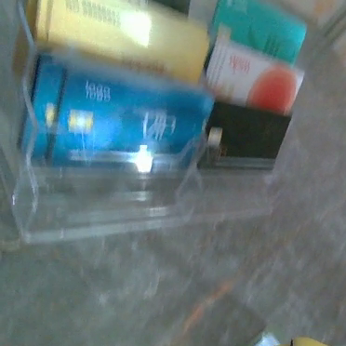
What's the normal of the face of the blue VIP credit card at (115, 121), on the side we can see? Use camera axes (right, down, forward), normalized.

(0.48, 0.55, -0.68)

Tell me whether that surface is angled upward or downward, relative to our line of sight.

Down

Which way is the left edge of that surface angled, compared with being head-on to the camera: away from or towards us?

Towards

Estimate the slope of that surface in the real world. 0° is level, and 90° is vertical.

68 degrees

